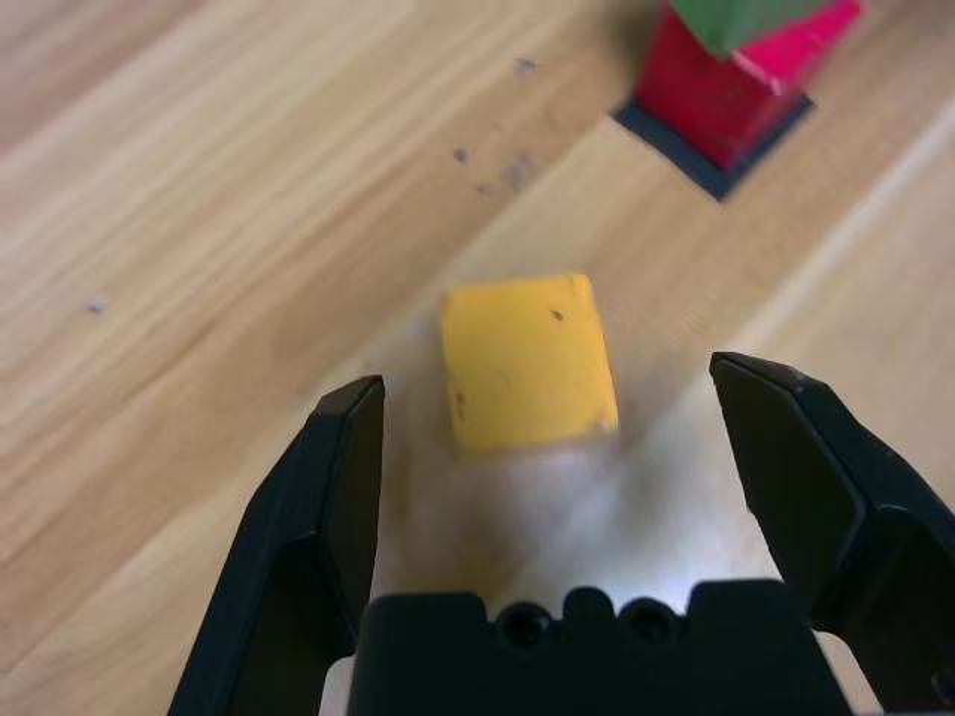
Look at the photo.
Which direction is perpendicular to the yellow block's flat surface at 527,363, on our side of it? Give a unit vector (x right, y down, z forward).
[-0.13, -0.26, -0.96]

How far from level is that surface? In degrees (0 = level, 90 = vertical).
9°

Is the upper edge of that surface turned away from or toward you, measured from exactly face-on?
away

